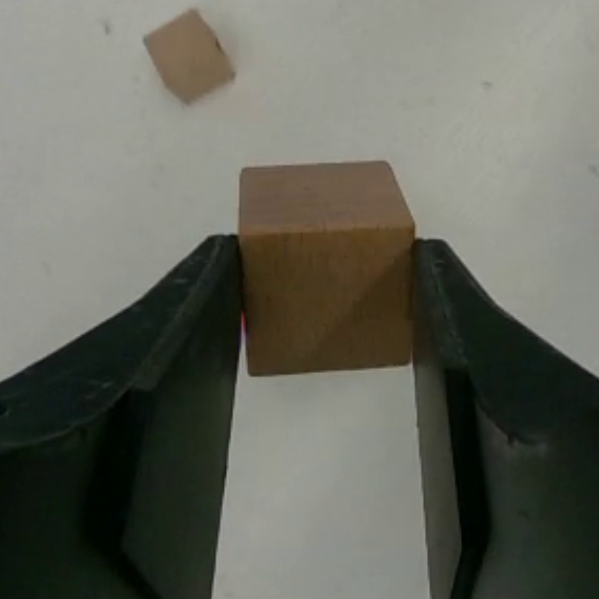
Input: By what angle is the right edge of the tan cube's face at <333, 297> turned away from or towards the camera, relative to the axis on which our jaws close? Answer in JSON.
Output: {"direction": "away", "degrees": 6}
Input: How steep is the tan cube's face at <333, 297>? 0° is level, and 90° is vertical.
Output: 34 degrees
